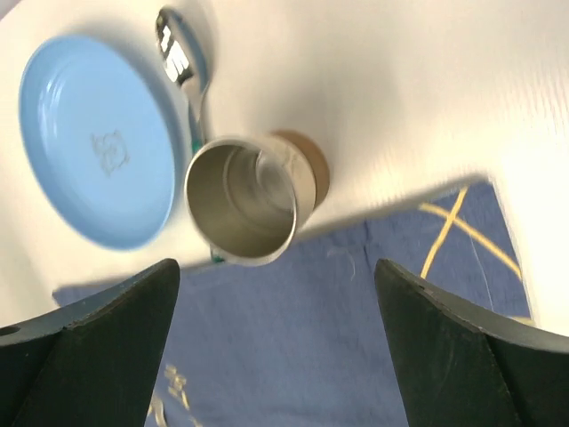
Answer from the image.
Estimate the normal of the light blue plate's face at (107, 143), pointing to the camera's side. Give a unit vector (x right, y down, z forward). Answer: (-0.39, 0.34, -0.86)
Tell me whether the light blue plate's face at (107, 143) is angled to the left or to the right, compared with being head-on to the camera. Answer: left
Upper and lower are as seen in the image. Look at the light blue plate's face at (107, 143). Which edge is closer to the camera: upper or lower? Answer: upper
